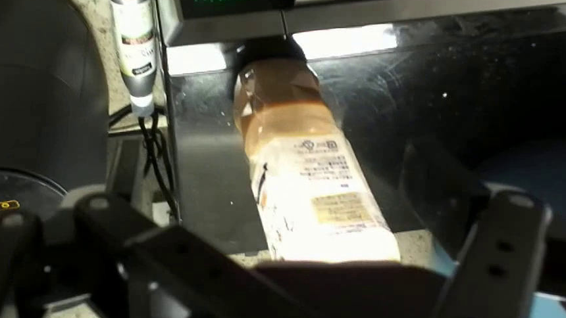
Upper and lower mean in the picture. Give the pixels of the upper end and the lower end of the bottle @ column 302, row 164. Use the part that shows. column 260, row 59 and column 348, row 278
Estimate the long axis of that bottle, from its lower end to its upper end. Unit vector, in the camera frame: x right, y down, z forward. [-0.27, -0.77, 0.58]
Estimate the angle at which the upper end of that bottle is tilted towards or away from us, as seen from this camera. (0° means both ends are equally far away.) 36 deg away from us
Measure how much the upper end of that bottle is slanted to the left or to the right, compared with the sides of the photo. 22 deg to the left
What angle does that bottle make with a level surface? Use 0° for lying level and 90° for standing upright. 87 deg
